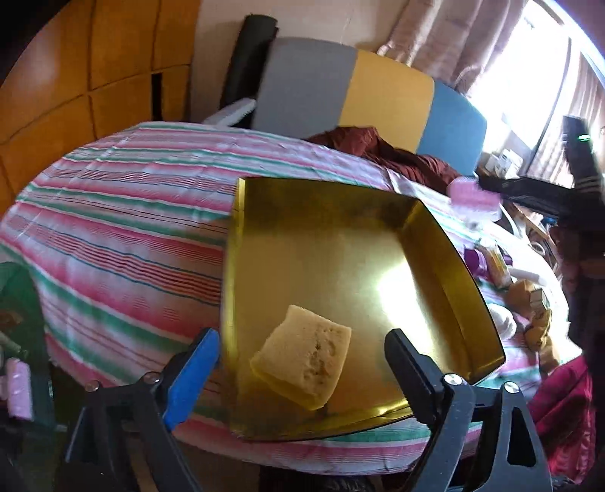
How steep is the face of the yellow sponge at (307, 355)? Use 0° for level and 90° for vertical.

7°

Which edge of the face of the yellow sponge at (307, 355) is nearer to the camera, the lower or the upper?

lower

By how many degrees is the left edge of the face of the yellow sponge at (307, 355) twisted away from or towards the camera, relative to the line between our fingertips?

towards by 15°

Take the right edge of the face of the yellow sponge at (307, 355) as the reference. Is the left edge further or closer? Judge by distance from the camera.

closer

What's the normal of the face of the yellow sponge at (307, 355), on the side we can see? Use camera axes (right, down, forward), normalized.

(0.27, -0.72, -0.64)

